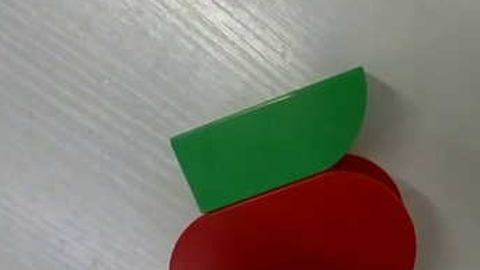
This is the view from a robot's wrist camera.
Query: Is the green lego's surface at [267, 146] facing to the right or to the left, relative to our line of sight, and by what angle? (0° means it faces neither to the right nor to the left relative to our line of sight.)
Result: left by 6°
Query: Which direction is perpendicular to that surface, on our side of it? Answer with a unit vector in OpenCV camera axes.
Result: (-0.16, 0.01, -0.99)
